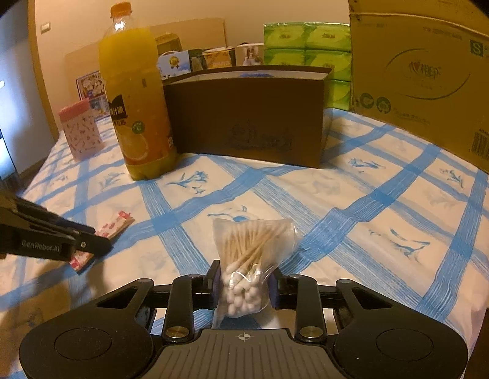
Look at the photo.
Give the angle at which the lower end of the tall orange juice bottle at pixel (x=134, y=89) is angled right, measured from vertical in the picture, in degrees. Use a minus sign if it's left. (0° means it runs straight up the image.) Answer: 11
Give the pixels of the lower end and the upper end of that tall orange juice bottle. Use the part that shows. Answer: (x=155, y=177) and (x=122, y=2)
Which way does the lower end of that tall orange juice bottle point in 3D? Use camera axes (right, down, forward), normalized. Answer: (0.10, 0.87, 0.48)
